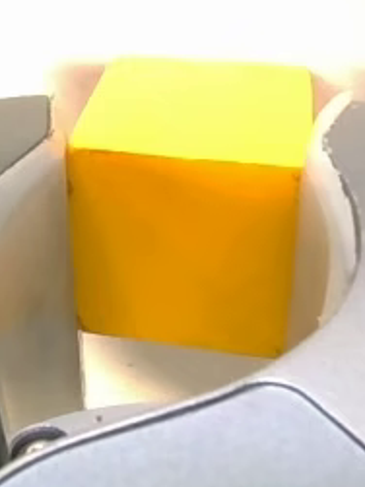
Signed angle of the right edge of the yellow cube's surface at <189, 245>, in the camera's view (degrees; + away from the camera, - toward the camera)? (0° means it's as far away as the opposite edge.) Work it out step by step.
Normal (right, down, forward): [-0.11, 0.48, -0.87]
Result: -7
